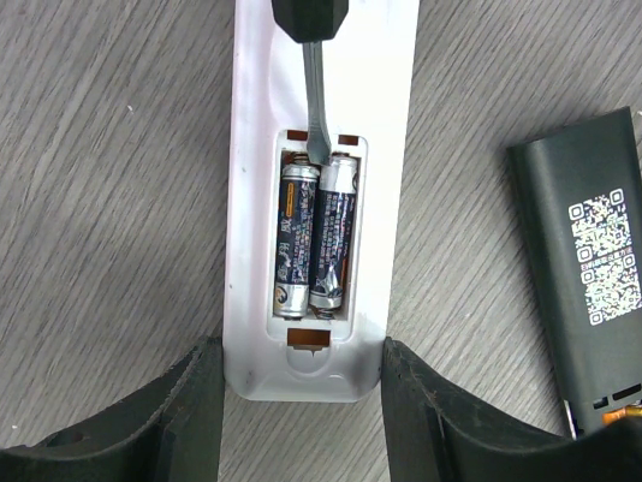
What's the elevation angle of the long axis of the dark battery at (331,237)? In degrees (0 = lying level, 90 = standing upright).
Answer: 2°
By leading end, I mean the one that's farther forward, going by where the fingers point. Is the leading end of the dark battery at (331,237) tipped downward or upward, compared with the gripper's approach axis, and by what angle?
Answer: up by 52°
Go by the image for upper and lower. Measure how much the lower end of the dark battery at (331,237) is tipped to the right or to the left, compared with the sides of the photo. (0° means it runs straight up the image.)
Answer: left by 7°
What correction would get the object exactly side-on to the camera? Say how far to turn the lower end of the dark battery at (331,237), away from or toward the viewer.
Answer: turn it toward the viewer by 6°
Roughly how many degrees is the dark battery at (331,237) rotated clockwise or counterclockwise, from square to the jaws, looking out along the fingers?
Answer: CW by 8°
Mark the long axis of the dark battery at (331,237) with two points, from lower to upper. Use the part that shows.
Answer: (322,316) and (342,156)
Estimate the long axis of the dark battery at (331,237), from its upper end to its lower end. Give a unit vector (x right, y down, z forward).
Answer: [-0.12, 0.99, 0.11]
